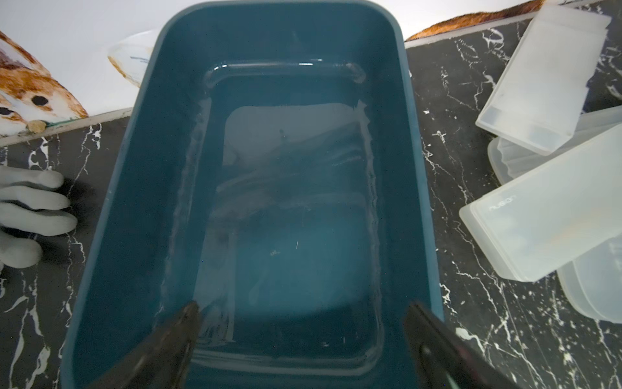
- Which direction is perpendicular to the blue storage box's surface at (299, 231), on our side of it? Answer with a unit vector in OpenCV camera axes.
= x=0.00, y=-0.30, z=-0.95
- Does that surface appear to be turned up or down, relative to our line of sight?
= up
